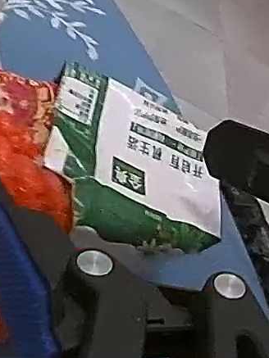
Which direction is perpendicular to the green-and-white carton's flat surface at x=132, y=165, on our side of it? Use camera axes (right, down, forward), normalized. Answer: [0.53, -0.57, -0.63]
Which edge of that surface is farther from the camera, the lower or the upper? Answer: upper
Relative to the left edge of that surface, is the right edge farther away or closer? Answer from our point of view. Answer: farther away
